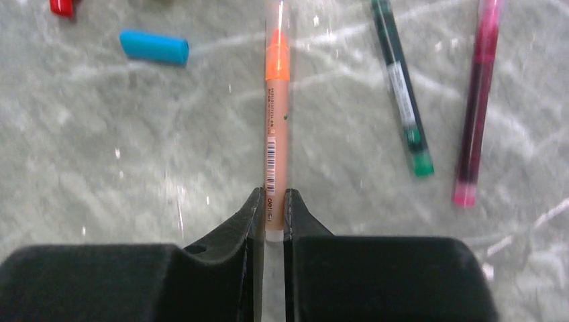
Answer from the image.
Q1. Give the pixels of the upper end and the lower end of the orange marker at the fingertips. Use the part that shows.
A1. (278, 0) and (274, 241)

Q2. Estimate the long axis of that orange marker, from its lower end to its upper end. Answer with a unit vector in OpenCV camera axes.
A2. [0.02, -1.00, -0.04]

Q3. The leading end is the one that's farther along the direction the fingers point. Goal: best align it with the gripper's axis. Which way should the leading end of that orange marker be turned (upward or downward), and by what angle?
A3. Turn it down by 42°

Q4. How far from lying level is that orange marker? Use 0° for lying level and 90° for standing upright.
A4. 2°

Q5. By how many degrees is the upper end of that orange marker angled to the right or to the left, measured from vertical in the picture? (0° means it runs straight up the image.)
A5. Right by 1°

